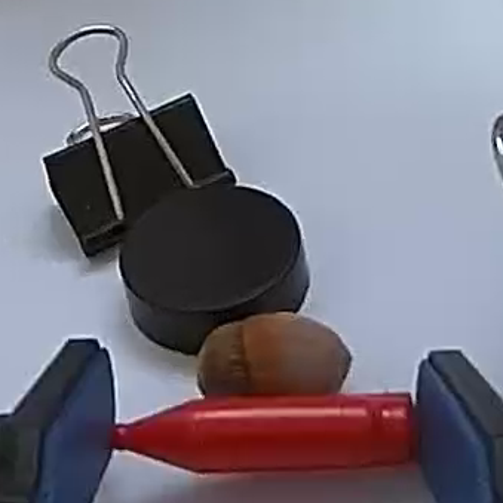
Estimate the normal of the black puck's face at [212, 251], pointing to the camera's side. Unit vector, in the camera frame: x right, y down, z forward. (-0.20, -0.65, -0.73)
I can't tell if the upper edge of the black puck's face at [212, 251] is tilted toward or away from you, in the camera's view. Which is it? Away from me
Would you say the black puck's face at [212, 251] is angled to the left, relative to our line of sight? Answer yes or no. Yes
